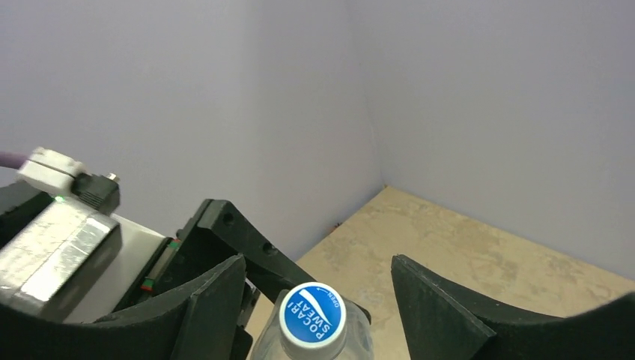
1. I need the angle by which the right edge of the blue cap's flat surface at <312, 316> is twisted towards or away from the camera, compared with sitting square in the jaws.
towards the camera by 4 degrees
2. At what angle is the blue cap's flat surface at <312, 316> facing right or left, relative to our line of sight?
left by 5 degrees
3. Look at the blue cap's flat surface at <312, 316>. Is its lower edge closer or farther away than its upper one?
closer
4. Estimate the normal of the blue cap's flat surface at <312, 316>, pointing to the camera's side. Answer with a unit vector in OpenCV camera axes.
x=-0.07, y=-0.66, z=-0.75
